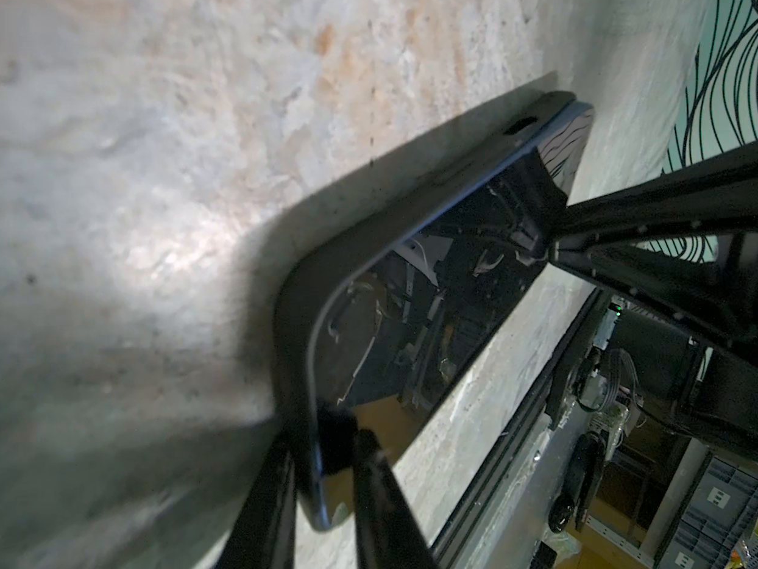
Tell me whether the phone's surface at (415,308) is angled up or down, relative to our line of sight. down
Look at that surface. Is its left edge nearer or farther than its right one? nearer
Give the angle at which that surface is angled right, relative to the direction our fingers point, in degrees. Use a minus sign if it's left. 44
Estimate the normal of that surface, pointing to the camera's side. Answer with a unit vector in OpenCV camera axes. x=0.79, y=0.34, z=-0.52
